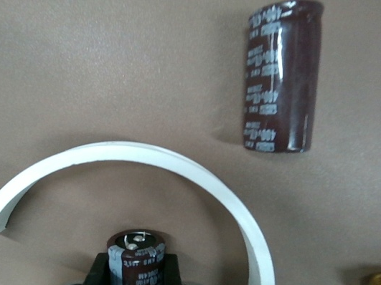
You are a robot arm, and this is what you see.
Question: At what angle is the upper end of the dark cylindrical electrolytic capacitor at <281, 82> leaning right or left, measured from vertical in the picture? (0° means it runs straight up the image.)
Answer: right by 4 degrees

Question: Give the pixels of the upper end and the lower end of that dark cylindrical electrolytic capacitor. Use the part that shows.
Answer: <286, 1> and <277, 152>

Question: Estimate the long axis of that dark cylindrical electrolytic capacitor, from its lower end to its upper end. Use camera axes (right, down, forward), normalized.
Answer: (0.00, -1.00, -0.06)

